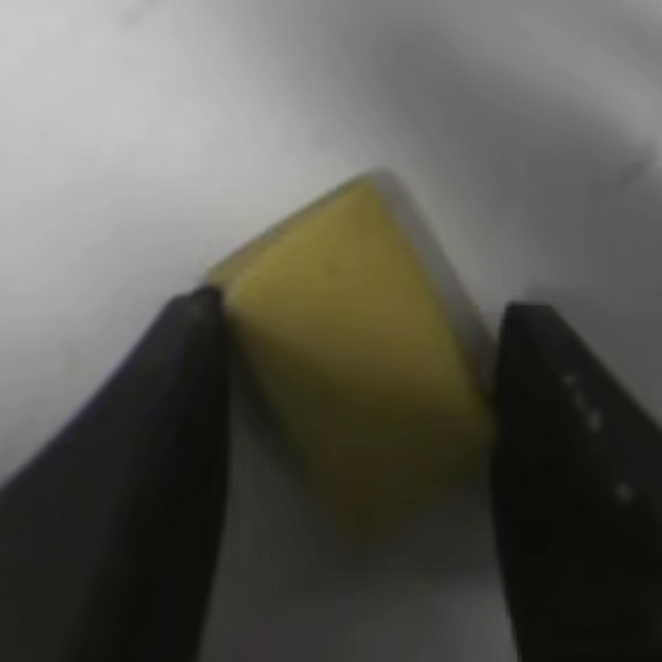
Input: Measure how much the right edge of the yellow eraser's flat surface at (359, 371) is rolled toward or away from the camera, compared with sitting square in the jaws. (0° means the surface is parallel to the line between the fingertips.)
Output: 1° away from the camera.
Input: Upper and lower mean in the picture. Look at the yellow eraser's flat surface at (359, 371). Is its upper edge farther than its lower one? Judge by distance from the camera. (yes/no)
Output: No.
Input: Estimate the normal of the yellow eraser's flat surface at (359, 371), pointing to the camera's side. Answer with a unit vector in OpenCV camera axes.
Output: x=0.01, y=0.20, z=-0.98
